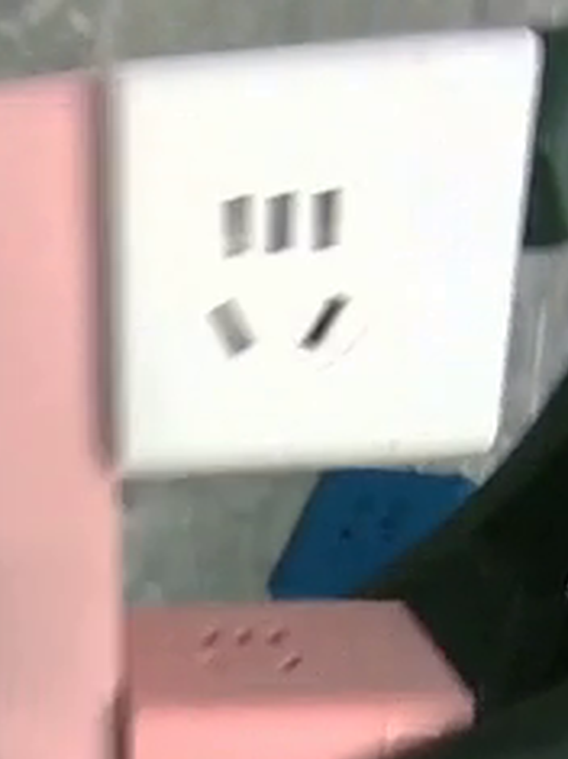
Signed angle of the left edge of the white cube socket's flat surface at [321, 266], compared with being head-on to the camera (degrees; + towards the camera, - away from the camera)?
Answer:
8
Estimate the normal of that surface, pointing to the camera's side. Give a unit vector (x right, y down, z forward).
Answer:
[0.11, 0.11, -0.99]
